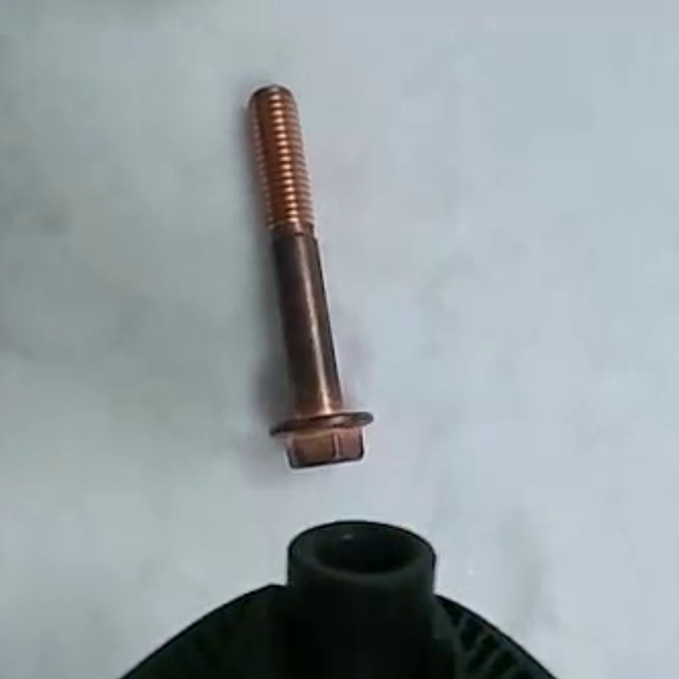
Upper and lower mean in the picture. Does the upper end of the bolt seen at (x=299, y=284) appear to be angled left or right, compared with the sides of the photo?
left
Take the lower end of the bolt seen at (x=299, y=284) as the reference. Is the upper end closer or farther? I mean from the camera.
farther
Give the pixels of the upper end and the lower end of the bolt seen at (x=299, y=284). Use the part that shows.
(x=268, y=86) and (x=328, y=464)
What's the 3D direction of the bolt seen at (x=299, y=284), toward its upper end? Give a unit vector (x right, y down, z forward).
x=-0.15, y=-0.97, z=0.18
